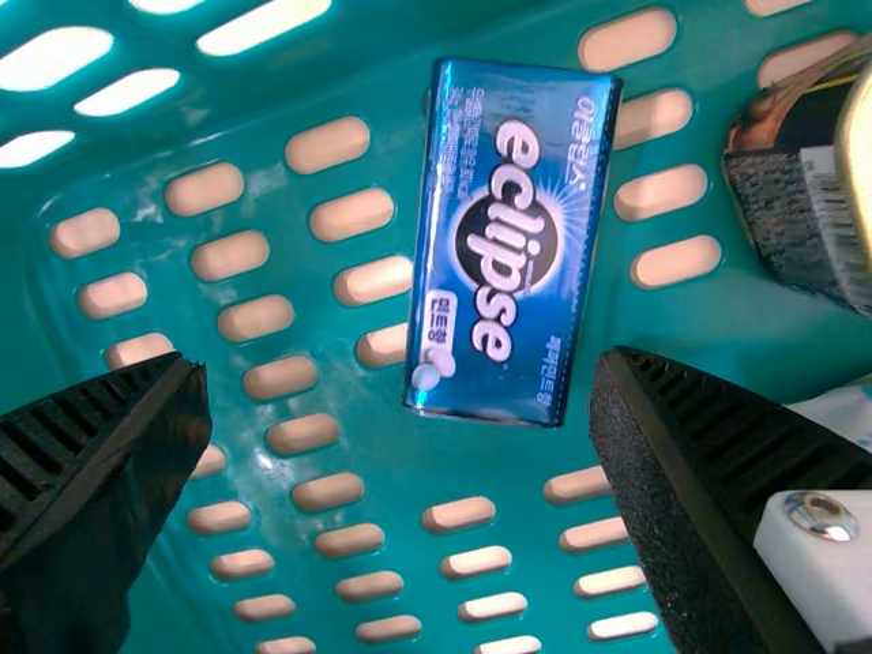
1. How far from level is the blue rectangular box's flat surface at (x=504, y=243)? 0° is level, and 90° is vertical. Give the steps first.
Normal (right, down, forward): x=-0.06, y=0.24, z=-0.97
Up: x=-0.06, y=0.27, z=-0.96
Result: 2 degrees.
